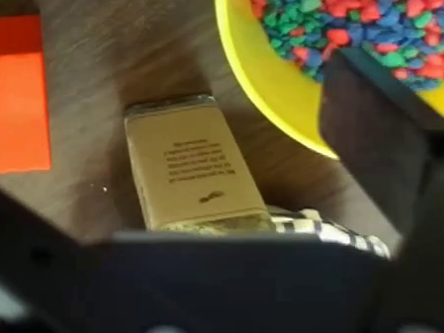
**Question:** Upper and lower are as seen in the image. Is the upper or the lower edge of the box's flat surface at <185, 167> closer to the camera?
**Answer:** the lower edge

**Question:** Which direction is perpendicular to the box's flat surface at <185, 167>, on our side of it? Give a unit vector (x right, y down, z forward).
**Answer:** [-0.15, -0.67, -0.73]

